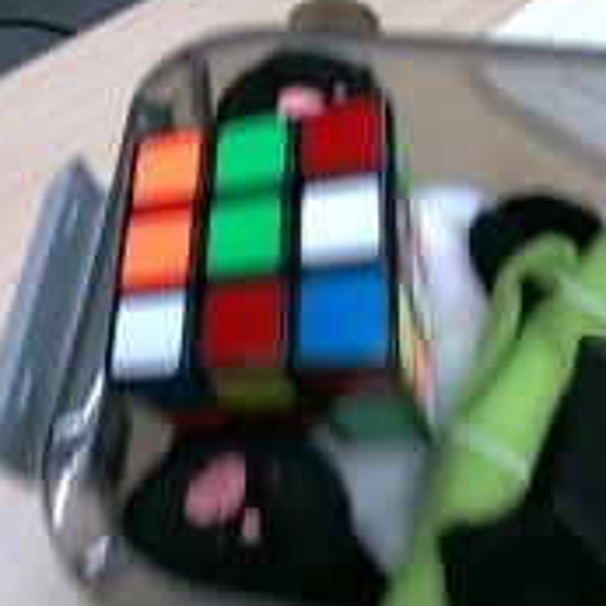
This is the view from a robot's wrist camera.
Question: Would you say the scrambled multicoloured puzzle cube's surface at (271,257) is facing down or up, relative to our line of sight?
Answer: up

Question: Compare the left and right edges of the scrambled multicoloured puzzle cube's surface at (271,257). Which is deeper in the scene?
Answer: left

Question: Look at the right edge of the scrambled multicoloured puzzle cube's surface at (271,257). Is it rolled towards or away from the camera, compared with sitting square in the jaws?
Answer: towards

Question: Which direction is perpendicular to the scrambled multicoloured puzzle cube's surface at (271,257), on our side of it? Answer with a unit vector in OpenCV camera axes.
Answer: x=-0.17, y=-0.46, z=-0.87

